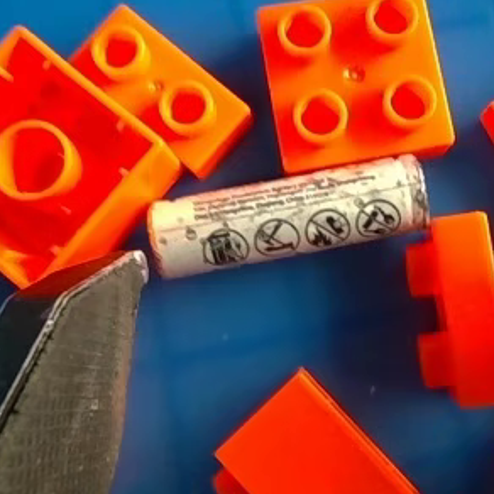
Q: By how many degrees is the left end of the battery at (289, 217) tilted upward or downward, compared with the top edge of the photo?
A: downward by 12°
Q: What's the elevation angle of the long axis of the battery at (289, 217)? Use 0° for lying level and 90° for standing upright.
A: 0°
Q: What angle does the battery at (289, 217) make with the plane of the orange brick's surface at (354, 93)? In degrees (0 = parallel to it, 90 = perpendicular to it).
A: 2°
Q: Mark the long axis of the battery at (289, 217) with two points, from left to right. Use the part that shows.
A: (152, 247) and (426, 188)
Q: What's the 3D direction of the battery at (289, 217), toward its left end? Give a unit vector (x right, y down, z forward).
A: [-0.98, 0.21, 0.07]
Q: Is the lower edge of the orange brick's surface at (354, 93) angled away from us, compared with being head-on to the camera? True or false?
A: false
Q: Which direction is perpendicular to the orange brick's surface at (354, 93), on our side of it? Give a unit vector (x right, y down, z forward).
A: [-0.12, -0.08, -0.99]
